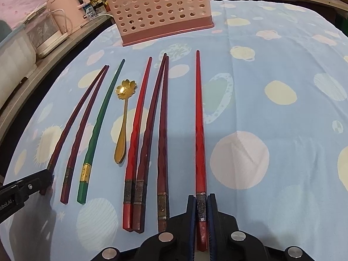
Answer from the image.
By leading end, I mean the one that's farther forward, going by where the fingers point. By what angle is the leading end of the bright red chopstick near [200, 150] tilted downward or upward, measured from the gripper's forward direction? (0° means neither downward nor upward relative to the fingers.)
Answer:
Up by 43°
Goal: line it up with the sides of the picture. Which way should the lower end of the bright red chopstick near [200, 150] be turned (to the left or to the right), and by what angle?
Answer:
Turn it left by 2°
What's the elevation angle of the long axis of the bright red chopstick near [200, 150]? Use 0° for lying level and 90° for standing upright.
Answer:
2°
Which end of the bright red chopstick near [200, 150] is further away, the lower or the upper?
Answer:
Upper
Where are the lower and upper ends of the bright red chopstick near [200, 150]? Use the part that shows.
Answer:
[203, 251] and [197, 50]
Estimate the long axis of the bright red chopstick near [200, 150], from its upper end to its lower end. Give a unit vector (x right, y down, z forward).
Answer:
[-0.06, 0.76, -0.64]
